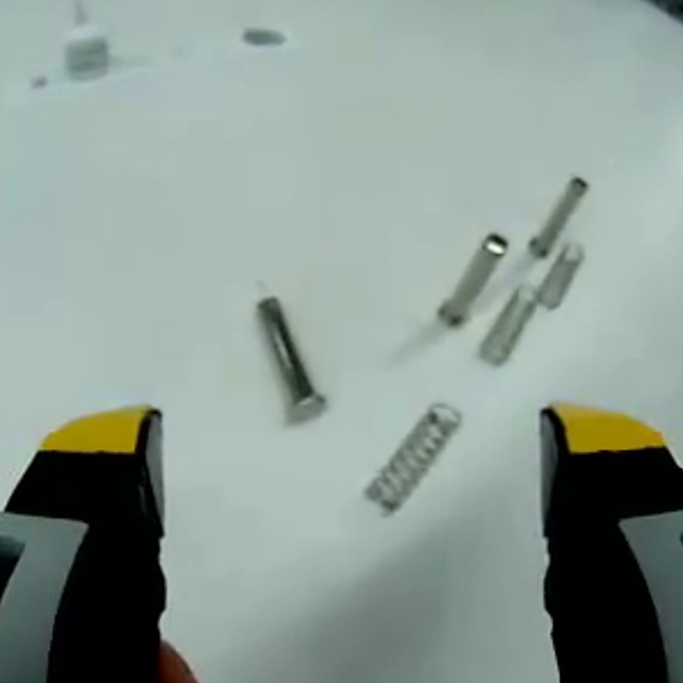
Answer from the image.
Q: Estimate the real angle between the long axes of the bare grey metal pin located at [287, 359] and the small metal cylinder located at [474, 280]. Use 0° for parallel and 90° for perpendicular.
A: 88 degrees.
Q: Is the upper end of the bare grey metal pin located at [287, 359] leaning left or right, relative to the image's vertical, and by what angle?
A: Left by 21 degrees.
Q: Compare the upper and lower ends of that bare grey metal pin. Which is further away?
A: Upper.
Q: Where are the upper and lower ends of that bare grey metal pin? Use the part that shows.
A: [265, 299] and [311, 418]
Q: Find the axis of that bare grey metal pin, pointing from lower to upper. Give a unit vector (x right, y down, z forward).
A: x=-0.37, y=-0.81, z=0.45
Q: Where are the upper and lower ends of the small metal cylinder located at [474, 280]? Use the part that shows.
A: [500, 236] and [446, 323]
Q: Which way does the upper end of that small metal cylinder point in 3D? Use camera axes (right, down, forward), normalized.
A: x=0.20, y=-0.50, z=-0.84
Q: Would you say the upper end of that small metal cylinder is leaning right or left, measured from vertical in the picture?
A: Right.
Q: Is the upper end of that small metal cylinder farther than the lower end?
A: No.
